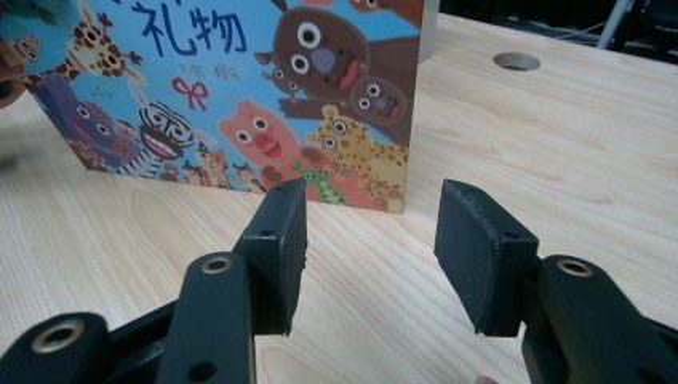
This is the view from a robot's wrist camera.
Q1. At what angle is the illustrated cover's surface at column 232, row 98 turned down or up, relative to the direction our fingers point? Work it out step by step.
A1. Normal (right, down, forward): [-0.25, 0.67, -0.70]
Fingers: [-0.01, -0.31, 0.95]
Result: 26° down

